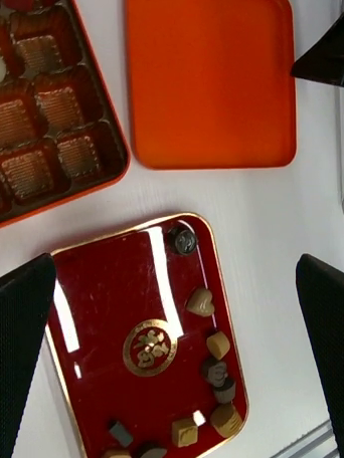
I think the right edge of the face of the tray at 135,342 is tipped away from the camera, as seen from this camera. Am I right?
yes

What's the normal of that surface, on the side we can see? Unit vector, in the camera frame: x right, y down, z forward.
[0.42, 0.07, -0.91]

